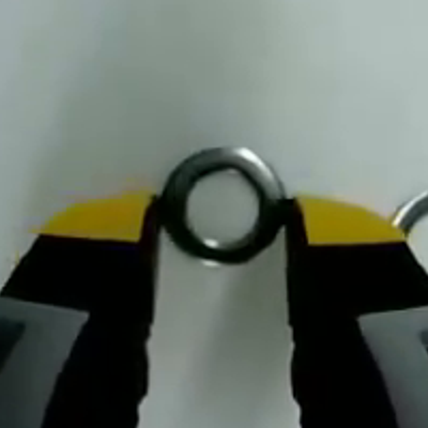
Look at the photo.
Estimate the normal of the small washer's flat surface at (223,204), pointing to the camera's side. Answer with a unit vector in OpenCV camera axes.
x=-0.01, y=0.14, z=-0.99

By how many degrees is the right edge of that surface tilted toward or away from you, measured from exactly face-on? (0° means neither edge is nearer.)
away by 1 degree

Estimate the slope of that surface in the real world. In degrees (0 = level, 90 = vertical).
1 degree

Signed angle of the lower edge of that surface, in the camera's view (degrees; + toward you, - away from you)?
-7

